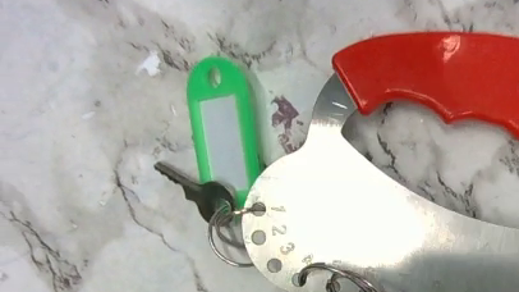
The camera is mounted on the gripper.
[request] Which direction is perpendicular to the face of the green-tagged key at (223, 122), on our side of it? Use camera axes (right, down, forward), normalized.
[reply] (-0.28, -0.02, -0.96)
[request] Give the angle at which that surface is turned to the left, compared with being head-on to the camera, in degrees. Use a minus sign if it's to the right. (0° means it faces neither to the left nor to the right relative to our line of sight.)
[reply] 20
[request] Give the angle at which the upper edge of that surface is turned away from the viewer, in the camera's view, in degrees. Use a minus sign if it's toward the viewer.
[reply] 3
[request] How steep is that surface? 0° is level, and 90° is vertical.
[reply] 5°
